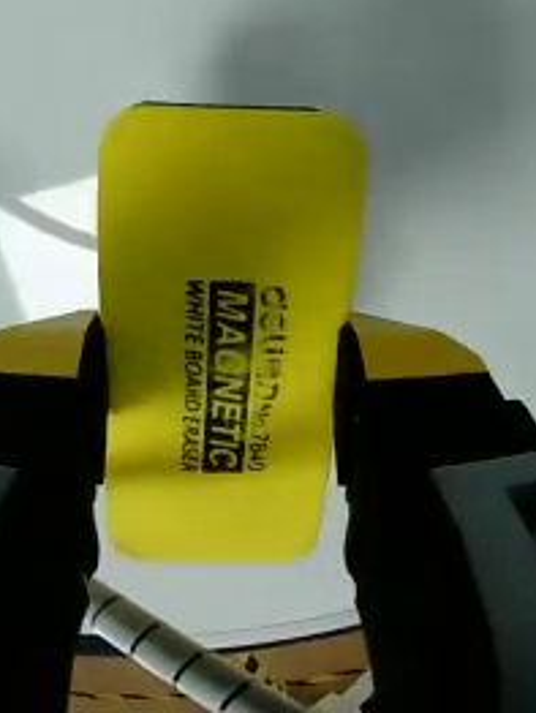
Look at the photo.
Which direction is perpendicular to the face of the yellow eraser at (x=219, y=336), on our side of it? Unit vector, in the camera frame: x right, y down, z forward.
x=0.08, y=0.42, z=-0.90

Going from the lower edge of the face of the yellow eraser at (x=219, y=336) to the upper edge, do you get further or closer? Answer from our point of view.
closer

